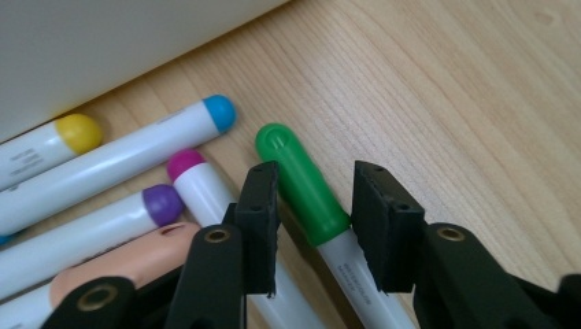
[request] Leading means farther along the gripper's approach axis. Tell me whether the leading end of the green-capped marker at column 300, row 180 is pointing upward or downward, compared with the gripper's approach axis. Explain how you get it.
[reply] Ends: upper column 267, row 124; lower column 334, row 237
Axis, lower to upper (right, down, forward): [-0.50, -0.84, 0.20]
Fingers: [-0.01, -0.31, 0.95]
Result: upward
